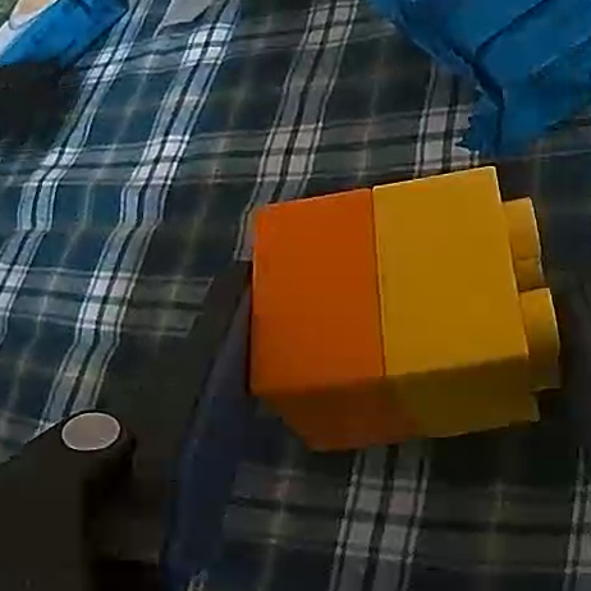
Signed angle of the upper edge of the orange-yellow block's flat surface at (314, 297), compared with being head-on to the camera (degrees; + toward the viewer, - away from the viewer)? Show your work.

Normal (right, down, forward): (-0.30, -0.39, -0.87)
Result: -24

